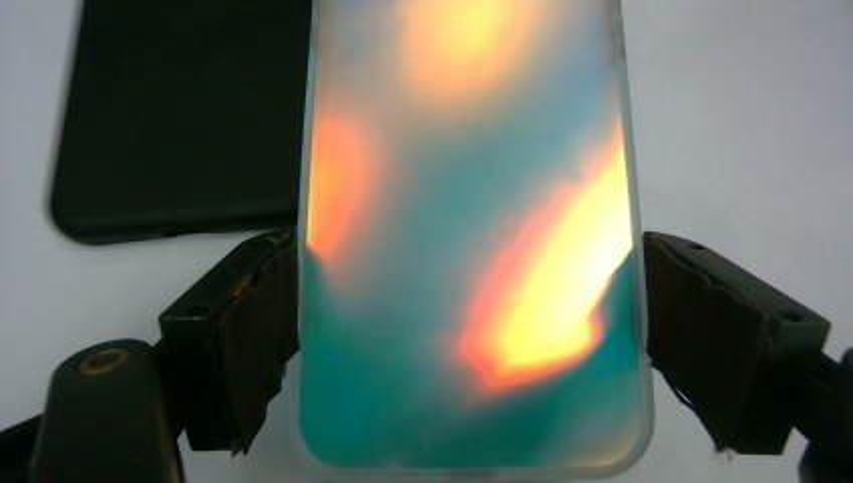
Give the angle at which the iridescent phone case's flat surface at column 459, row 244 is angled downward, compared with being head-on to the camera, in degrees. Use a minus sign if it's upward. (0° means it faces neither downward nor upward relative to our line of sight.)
-12
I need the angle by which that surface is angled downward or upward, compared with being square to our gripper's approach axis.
Up by 29 deg
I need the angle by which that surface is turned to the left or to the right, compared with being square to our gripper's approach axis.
Left by 2 deg
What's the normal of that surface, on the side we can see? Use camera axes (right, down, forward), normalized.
(-0.03, -0.21, -0.98)
